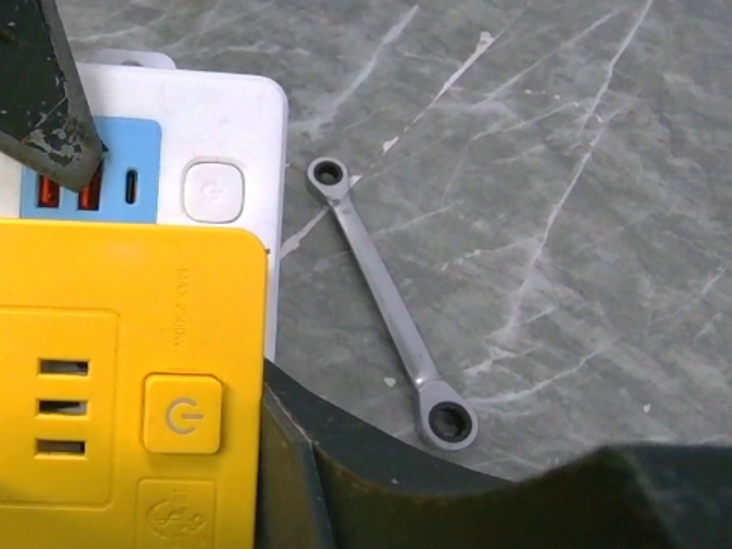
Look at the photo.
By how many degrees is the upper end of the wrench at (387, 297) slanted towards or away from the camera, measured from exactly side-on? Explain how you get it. Ends: upper (320, 157); lower (459, 449)
Axis, lower to upper (right, down, forward): [-0.39, -0.88, 0.28]
Result: 15° away
